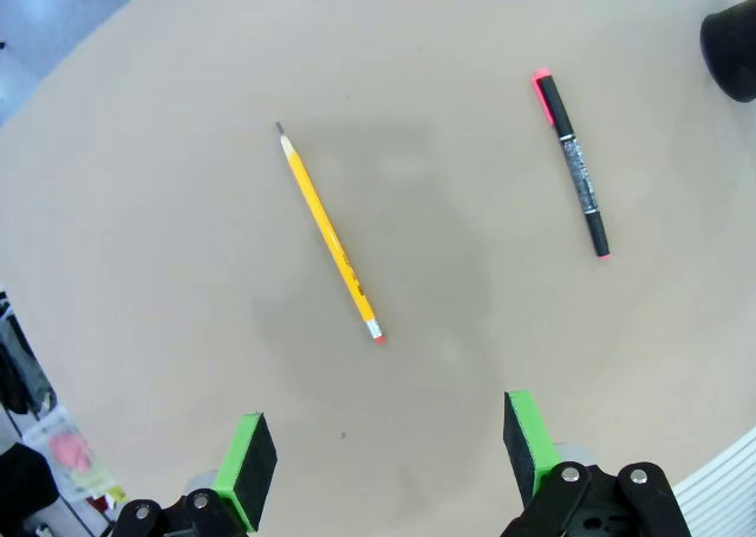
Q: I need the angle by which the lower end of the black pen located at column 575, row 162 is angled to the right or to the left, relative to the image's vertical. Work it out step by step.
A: Ends: lower column 605, row 257; upper column 538, row 70
Result: 19° to the right
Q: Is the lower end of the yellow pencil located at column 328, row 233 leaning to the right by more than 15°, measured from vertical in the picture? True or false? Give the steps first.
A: Ends: lower column 382, row 343; upper column 276, row 122
Result: true
